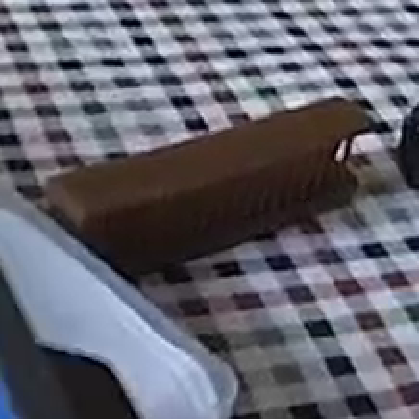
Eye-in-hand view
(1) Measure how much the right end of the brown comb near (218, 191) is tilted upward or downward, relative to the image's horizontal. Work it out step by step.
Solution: Ends: right (380, 136); left (54, 241)
Result: Up by 18°
